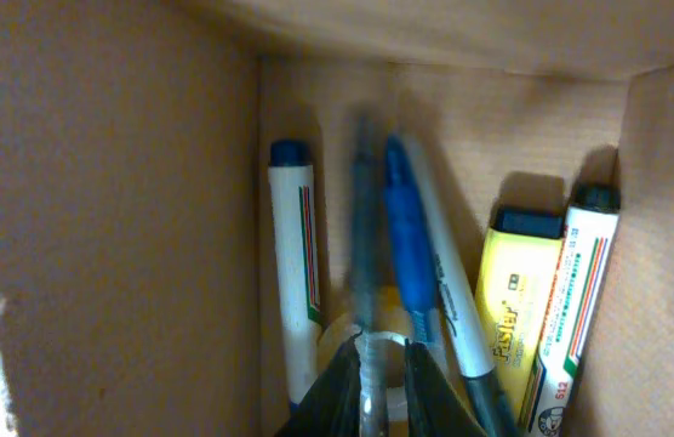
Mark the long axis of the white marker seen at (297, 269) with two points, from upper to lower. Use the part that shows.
(291, 139) and (305, 407)
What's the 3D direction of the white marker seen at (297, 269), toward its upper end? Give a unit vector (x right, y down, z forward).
[-0.03, -0.98, -0.18]
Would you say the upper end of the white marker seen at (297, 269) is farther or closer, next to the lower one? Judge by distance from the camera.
closer
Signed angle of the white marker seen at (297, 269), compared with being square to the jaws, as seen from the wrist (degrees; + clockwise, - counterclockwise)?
-1
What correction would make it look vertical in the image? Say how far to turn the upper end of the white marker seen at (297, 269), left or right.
turn it right by 3 degrees
